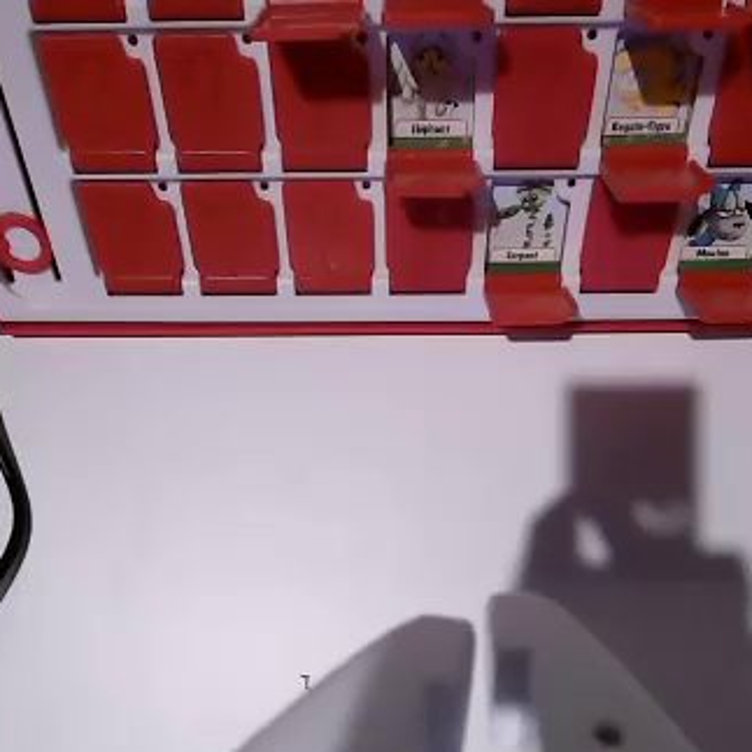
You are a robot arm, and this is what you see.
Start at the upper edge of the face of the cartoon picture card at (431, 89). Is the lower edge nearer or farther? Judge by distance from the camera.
farther

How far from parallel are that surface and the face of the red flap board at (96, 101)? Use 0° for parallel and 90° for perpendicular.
3 degrees

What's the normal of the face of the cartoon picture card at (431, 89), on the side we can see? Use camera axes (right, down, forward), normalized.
[-0.04, 0.54, -0.84]

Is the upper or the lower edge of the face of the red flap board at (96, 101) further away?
the lower edge

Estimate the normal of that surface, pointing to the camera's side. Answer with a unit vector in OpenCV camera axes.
[0.01, 0.56, -0.83]

